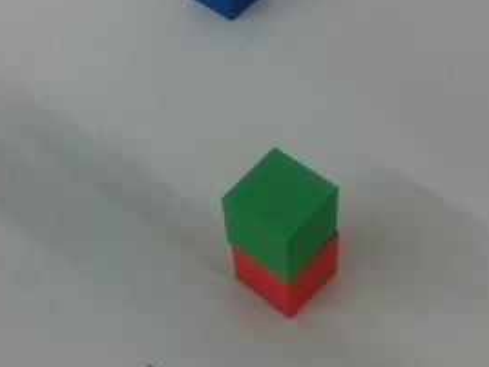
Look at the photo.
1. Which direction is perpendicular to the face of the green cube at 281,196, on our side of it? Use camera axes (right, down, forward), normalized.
x=-0.05, y=-0.59, z=-0.81
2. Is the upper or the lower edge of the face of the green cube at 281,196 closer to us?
lower
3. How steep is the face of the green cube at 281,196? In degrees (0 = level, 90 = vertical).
1°
